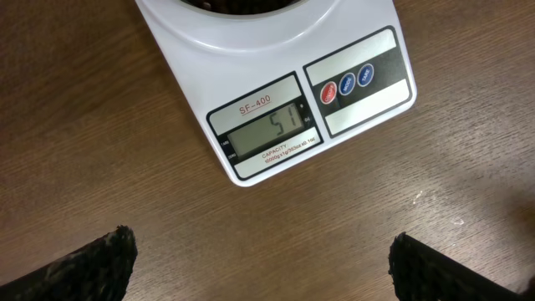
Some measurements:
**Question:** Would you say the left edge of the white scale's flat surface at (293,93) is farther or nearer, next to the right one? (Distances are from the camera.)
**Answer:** nearer

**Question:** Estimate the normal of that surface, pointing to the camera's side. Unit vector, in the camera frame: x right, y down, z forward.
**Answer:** x=0.13, y=0.27, z=-0.95

